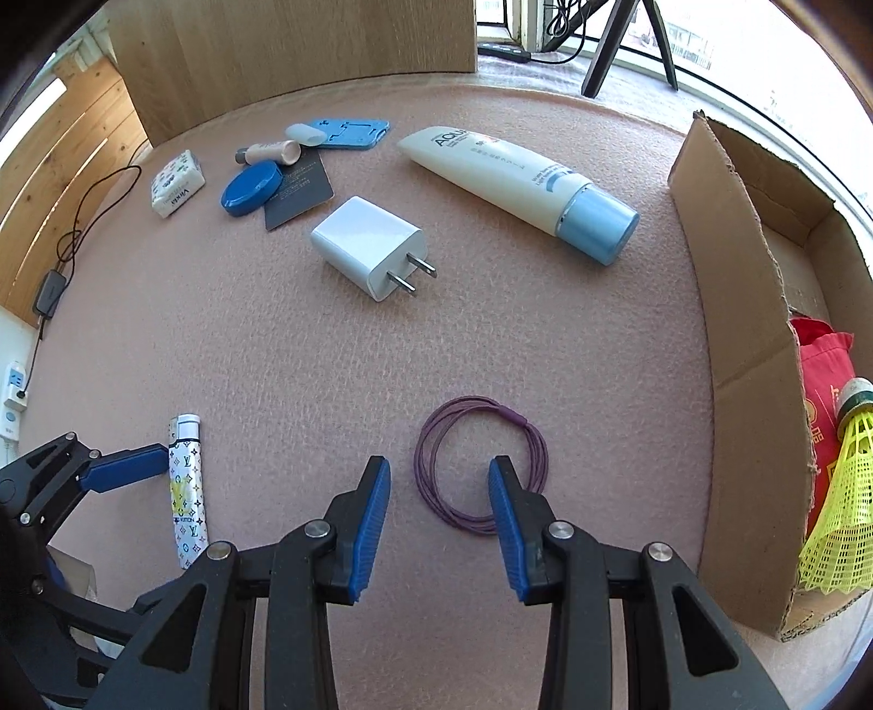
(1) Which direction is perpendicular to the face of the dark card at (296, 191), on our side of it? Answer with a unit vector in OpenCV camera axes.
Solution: (-0.21, -0.35, -0.91)
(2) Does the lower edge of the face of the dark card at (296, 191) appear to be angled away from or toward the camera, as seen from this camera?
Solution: Toward
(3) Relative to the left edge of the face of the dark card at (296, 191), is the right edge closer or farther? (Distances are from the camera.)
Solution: Closer
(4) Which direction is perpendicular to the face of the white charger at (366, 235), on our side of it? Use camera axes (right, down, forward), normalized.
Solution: (-0.12, -0.37, -0.92)
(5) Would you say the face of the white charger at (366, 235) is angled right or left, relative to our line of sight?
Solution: Left
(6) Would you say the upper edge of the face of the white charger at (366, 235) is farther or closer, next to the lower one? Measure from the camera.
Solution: Farther
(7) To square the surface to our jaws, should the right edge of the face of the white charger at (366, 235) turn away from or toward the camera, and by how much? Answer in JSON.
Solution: {"turn": "away", "degrees": 7}
